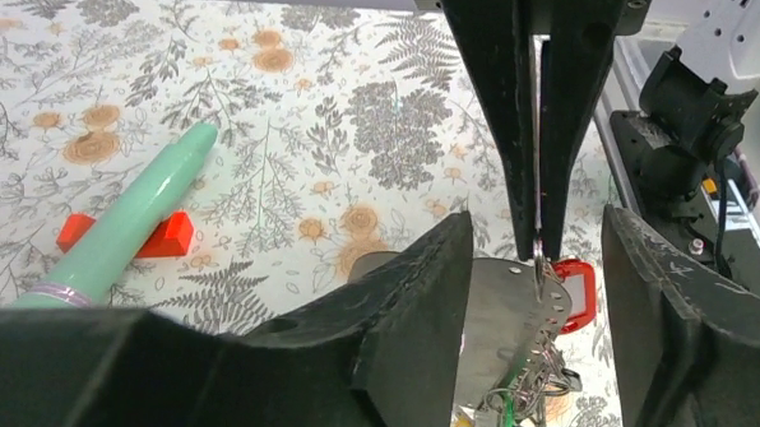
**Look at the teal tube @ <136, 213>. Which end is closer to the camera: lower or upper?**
Lower.

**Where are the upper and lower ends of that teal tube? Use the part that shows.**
<211, 125> and <44, 319>

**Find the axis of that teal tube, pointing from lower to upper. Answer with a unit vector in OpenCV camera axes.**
x=0.30, y=-0.75, z=0.59

